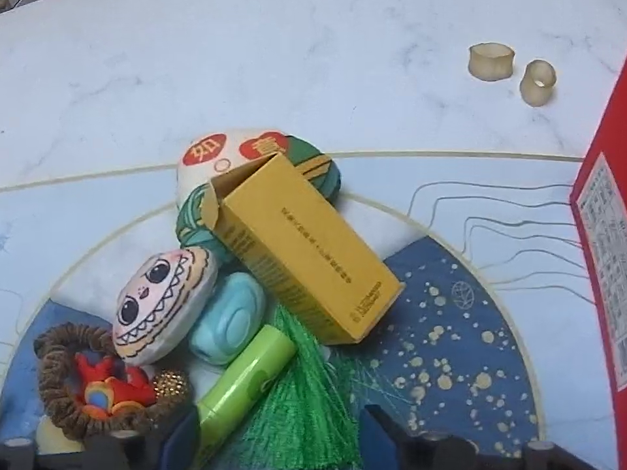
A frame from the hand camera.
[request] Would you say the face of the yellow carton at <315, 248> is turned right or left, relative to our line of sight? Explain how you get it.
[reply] Normal (right, down, forward): (0.36, -0.24, -0.90)
Result: right
